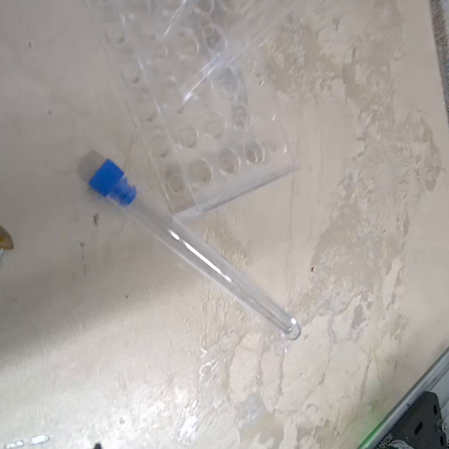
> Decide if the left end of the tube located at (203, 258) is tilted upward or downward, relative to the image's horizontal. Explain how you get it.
Ends: left (94, 173); right (300, 334)
Result: Upward
